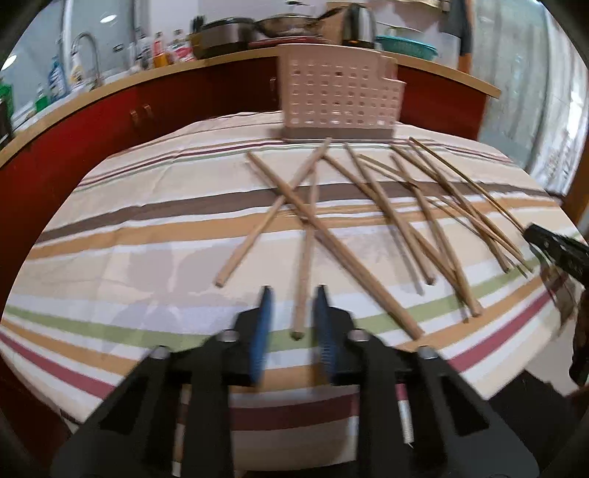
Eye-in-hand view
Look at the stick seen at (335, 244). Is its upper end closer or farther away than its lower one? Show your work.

Ends: upper (248, 152); lower (417, 339)
Axis, lower to upper (right, down, forward): [-0.49, -0.63, 0.60]
Result: farther away

